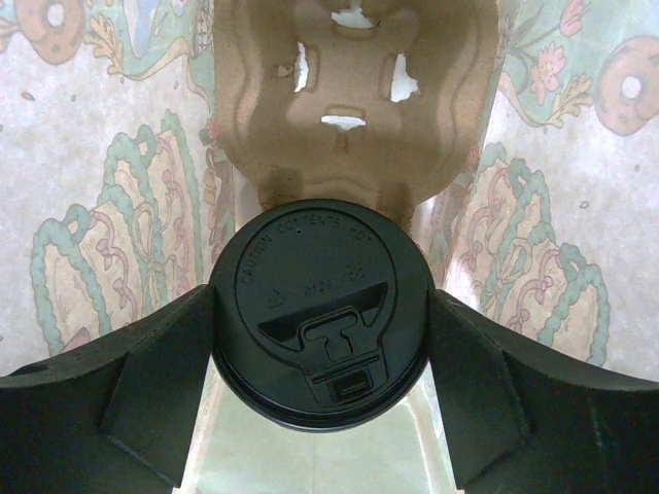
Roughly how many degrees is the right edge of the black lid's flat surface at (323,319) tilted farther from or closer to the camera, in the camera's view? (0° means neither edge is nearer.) Farther from the camera by 1°.
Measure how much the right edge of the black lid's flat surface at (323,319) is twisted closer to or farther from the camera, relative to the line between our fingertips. Farther from the camera by 1°.
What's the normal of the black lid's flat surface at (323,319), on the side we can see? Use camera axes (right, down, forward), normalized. x=0.04, y=-0.28, z=-0.96
